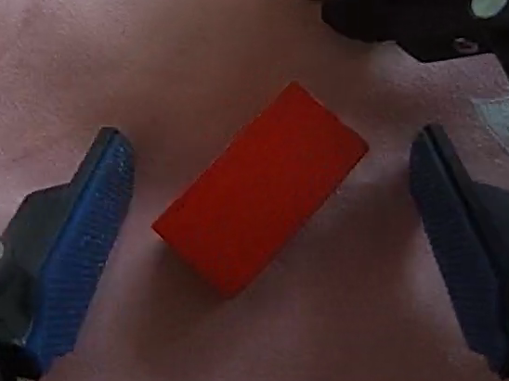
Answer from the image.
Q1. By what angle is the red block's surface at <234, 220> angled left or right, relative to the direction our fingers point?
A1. right by 3°

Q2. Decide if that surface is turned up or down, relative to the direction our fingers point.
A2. up

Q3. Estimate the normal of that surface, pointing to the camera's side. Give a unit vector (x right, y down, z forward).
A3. [0.02, 0.00, -1.00]

